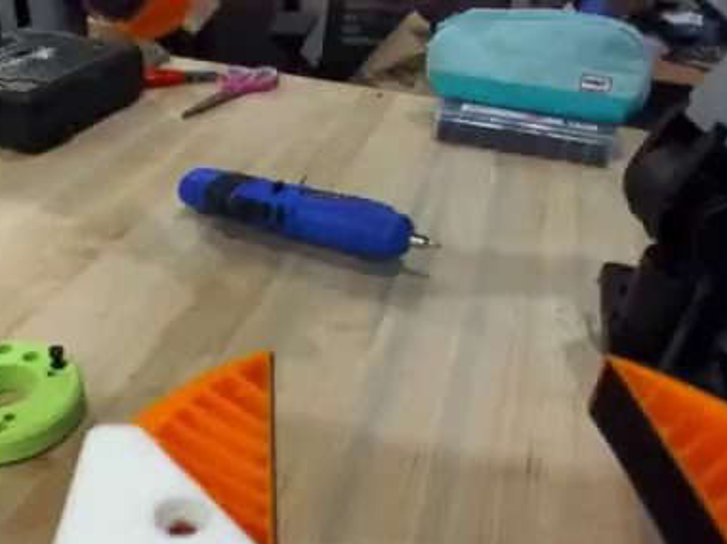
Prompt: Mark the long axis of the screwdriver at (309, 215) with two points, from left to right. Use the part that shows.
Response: (179, 184) and (439, 246)

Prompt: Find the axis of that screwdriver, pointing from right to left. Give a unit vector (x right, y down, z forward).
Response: [-0.93, -0.25, 0.26]

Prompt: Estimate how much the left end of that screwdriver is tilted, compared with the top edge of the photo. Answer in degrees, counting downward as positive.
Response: -14

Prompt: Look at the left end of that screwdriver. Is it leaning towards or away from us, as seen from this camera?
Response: away

